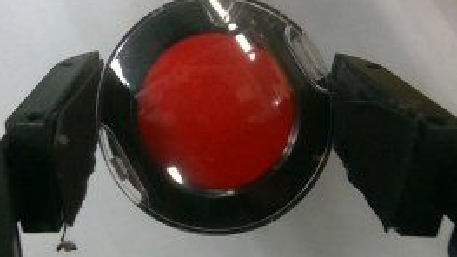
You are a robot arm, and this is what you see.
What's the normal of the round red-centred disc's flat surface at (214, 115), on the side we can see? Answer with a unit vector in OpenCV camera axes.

x=0.12, y=0.12, z=-0.99

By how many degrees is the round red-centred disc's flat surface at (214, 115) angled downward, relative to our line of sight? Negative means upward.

5

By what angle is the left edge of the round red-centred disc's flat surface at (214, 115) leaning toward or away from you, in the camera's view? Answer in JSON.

{"direction": "toward", "degrees": 5}

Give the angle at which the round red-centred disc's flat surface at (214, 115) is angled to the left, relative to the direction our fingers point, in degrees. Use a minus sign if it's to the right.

1

